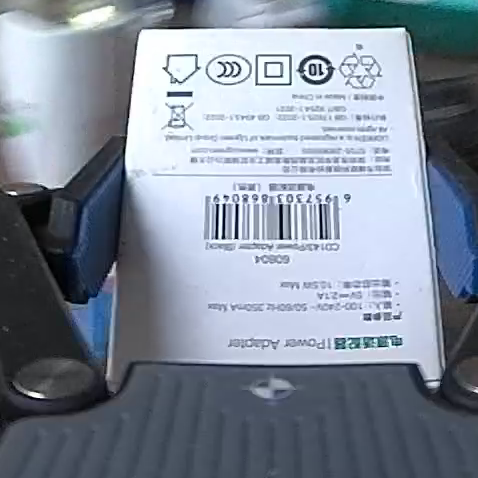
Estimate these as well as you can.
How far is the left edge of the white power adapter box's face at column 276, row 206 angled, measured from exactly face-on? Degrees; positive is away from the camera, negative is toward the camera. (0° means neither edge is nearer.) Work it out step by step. Normal (right, down, forward): x=-0.05, y=-0.31, z=-0.95
Result: 0
